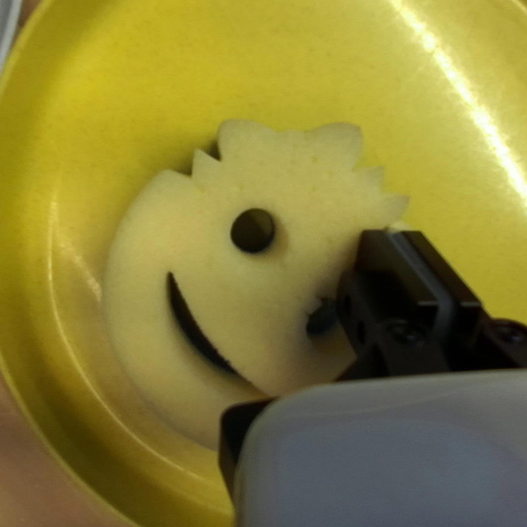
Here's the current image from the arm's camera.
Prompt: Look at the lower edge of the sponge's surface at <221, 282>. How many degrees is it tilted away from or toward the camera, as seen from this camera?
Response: Away by 5 degrees.

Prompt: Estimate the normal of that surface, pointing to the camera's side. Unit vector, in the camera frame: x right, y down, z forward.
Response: x=0.03, y=0.06, z=-1.00

